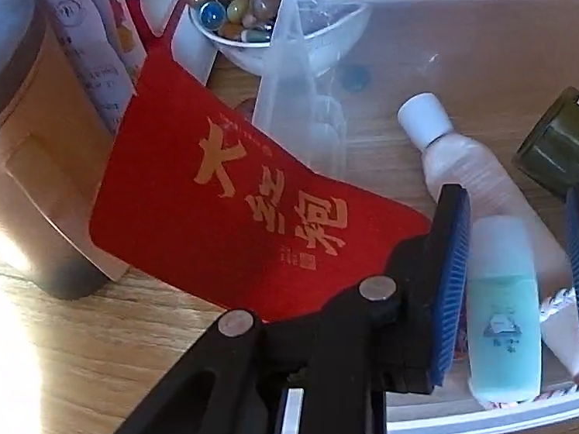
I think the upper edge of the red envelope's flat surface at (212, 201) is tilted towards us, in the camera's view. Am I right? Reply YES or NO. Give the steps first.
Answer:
Normal (right, down, forward): x=0.70, y=-0.27, z=-0.66
Result: NO
